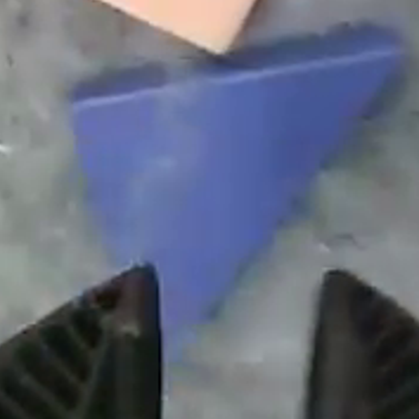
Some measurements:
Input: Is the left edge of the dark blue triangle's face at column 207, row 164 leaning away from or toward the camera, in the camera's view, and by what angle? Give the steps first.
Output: Normal (right, down, forward): (-0.01, 0.45, -0.89)
Result: Away from the camera by 1 deg
